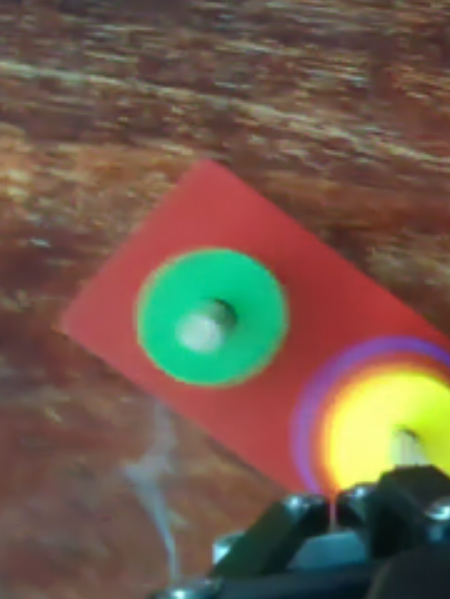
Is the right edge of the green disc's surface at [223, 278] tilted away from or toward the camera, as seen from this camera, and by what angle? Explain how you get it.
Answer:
Normal (right, down, forward): (-0.04, 0.09, -1.00)
Result: 3° toward
